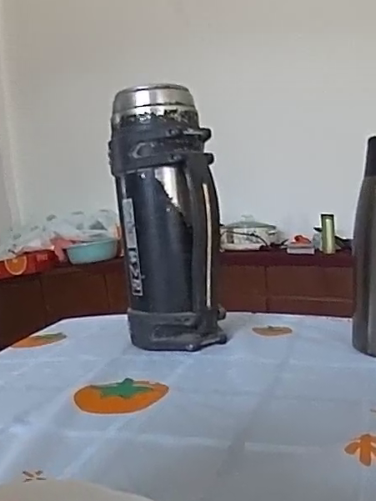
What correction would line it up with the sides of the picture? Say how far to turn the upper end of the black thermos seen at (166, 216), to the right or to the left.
Turn it 3° right.

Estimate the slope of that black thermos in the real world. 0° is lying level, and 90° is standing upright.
87°.

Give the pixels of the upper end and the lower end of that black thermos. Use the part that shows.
(158, 83) and (174, 352)

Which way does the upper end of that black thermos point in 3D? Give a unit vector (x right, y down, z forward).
[-0.04, -1.00, -0.05]

